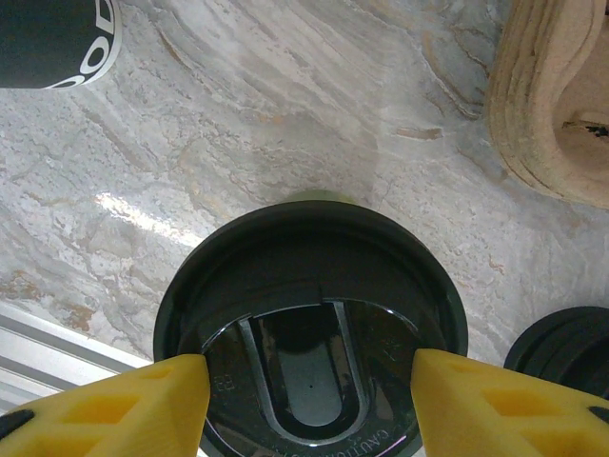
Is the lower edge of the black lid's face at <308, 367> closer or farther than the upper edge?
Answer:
Farther
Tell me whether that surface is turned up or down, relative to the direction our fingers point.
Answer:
Up
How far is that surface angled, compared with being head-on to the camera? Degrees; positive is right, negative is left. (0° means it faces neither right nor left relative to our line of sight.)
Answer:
3
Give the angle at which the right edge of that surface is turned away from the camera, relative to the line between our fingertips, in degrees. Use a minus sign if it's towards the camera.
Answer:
2
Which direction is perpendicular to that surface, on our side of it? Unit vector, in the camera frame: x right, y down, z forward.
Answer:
x=0.03, y=0.29, z=-0.96
